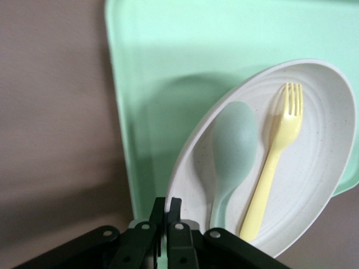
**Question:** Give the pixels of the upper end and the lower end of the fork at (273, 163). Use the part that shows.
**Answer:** (302, 84) and (244, 240)

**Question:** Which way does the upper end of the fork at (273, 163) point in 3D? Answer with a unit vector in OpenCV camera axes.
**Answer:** [0.19, -0.93, -0.32]

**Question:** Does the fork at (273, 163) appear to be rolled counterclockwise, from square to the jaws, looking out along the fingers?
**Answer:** No.

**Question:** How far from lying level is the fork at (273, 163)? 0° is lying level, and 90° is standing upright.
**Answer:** 8 degrees.

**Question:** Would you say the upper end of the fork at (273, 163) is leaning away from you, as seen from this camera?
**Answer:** No.

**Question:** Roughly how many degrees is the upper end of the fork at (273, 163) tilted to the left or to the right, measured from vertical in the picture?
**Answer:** To the right by 21 degrees.

